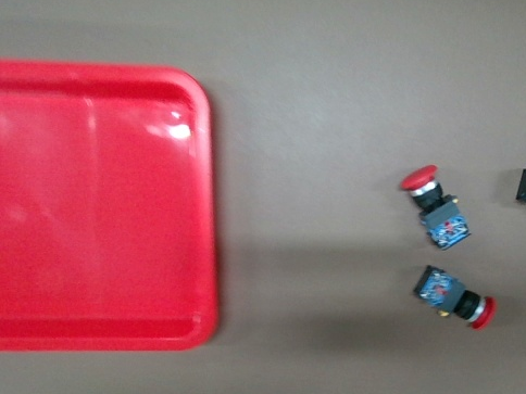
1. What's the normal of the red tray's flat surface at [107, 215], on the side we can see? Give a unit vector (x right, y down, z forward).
(-0.15, 0.04, -0.99)
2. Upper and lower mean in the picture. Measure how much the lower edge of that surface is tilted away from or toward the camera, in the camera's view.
6° away
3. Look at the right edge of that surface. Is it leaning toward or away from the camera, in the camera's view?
Toward
